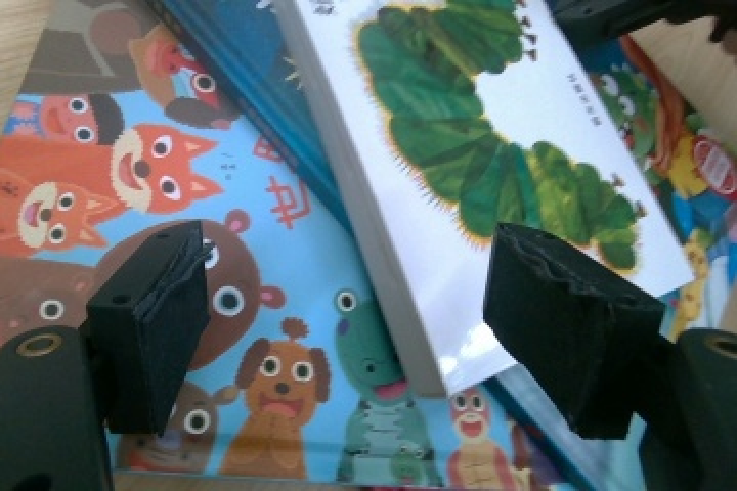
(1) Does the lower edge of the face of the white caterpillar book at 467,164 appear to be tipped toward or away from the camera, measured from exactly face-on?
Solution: Toward the camera
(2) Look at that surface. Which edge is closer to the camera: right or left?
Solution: The left edge
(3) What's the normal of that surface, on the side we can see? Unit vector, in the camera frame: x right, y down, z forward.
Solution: x=0.43, y=-0.30, z=-0.85
